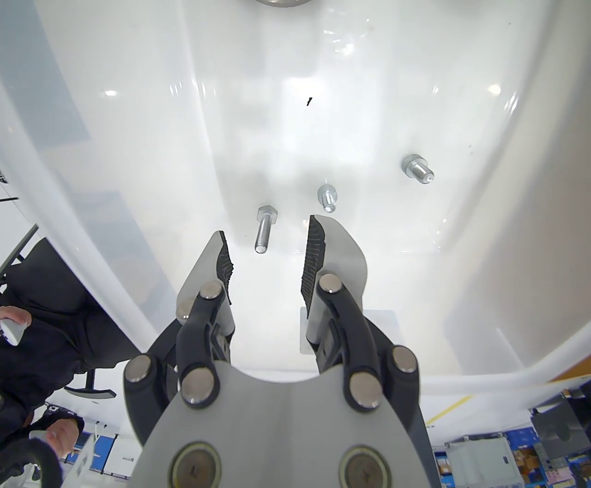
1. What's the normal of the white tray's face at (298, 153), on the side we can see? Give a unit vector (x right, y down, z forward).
(-0.04, 0.64, -0.77)
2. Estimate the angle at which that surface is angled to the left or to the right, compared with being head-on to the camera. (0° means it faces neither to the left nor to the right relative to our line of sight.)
Left by 1°.
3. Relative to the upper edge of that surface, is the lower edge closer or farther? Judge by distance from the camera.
Farther.
